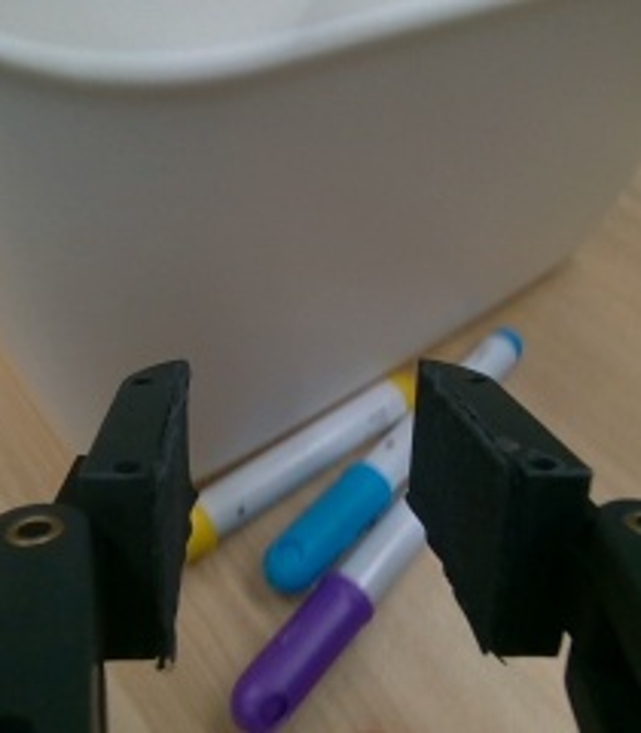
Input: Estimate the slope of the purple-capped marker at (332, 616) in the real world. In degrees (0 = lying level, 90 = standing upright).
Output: 1 degree
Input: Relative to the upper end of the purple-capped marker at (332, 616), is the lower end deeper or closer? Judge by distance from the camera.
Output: Closer
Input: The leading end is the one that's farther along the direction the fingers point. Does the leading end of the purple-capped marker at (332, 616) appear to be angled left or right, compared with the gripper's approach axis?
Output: Right
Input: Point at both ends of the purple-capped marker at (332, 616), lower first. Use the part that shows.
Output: (236, 721) and (421, 517)
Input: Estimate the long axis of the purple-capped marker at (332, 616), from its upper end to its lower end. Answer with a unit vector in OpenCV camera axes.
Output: x=-0.65, y=0.54, z=-0.53
